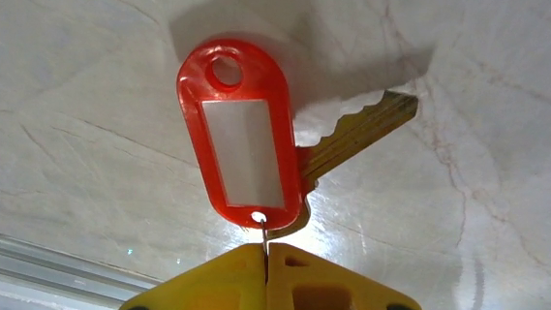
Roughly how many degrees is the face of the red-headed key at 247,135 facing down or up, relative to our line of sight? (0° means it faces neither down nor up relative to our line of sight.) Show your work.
Normal (right, down, forward): x=-0.09, y=0.70, z=-0.71
Result: down by 42°
